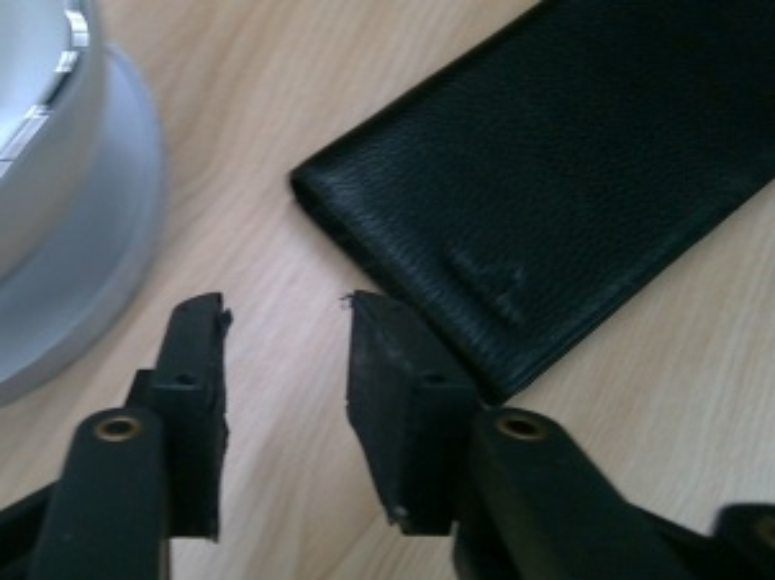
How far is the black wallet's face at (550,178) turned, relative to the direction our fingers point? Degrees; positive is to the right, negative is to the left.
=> -6
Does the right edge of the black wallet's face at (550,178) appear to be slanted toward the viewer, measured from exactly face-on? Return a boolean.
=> false
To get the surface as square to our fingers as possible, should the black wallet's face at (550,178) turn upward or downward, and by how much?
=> turn it down by 38 degrees
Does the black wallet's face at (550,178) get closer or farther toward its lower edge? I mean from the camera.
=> closer
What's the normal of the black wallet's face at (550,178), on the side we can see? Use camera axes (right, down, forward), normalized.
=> [0.18, -0.38, -0.91]
